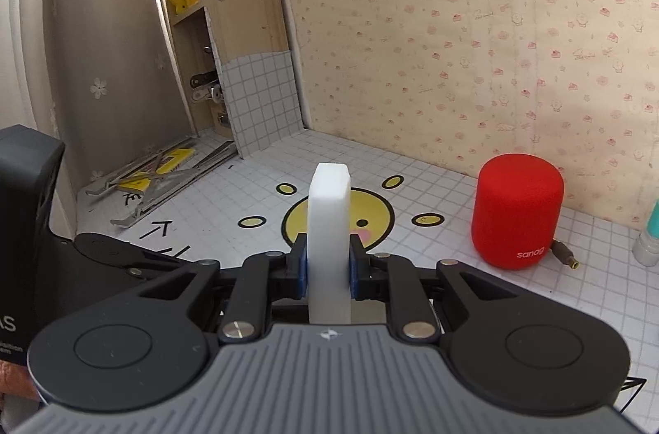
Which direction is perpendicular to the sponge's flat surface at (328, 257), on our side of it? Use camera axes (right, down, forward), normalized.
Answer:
x=-0.02, y=0.09, z=-1.00
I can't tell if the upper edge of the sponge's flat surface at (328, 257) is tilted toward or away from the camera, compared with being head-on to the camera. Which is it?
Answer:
Toward.
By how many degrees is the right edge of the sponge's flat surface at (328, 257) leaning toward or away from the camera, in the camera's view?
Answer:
1° toward.
